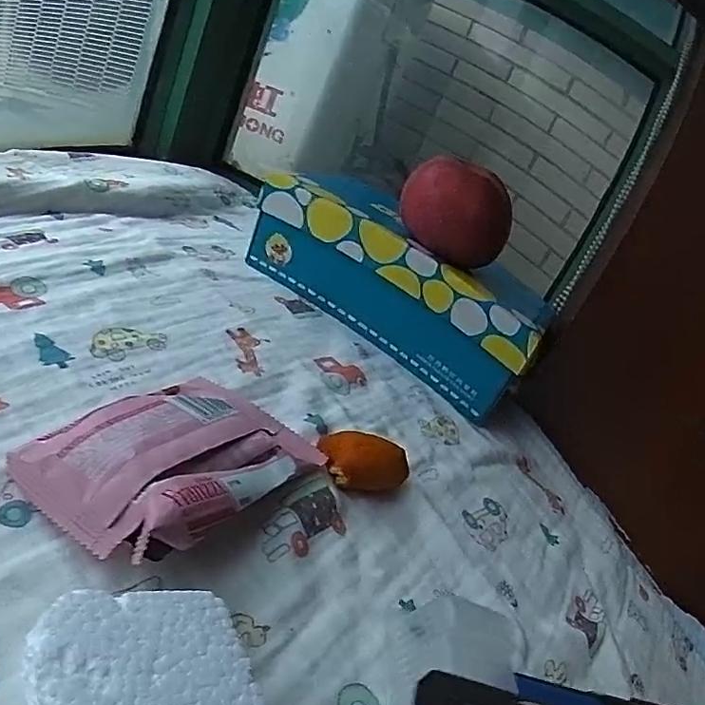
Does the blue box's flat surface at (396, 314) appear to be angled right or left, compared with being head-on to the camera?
Left

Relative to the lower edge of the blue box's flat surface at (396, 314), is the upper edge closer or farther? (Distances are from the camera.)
Closer

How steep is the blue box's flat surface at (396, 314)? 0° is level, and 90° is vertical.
81°

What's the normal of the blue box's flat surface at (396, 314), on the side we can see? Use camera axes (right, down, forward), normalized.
(-0.46, 0.33, -0.83)

